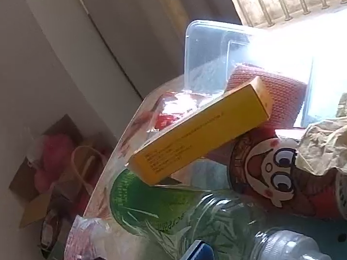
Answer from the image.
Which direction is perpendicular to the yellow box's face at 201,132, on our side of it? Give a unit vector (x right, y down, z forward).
[-0.29, 0.18, -0.94]
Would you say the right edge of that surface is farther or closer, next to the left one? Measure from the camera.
Closer
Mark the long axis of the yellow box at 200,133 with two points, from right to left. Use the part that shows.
269,94 and 134,176
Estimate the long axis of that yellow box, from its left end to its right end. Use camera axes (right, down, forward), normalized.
[0.80, -0.48, -0.34]
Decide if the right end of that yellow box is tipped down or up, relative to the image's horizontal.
Up
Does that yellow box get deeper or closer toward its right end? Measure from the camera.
Closer
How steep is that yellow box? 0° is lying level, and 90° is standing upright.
1 degree
